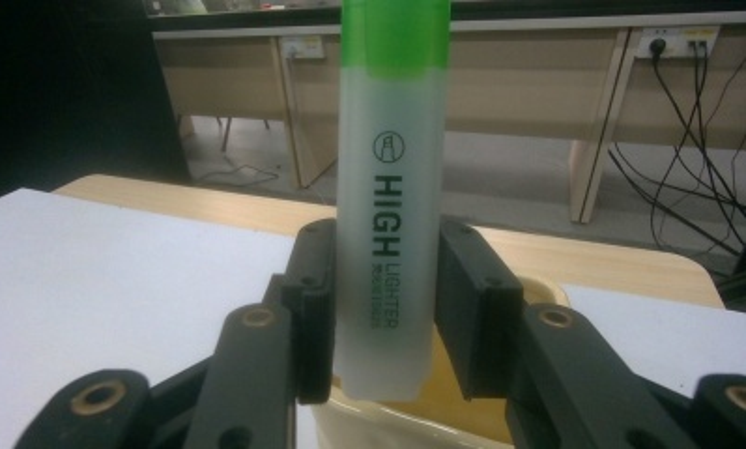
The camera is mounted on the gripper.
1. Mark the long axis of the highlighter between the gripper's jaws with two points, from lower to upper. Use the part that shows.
(379, 400) and (400, 0)
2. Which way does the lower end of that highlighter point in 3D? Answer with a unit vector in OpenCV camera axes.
x=-0.04, y=0.98, z=0.20
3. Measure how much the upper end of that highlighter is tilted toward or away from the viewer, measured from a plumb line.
21 deg away
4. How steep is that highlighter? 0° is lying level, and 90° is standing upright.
69 deg
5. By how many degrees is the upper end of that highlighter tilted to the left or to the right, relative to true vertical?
4 deg right
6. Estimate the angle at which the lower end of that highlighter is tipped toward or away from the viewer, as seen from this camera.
11 deg away
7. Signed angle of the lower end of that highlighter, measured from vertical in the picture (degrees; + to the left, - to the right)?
3
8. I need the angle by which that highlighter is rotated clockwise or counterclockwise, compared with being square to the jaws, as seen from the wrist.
1 deg CW
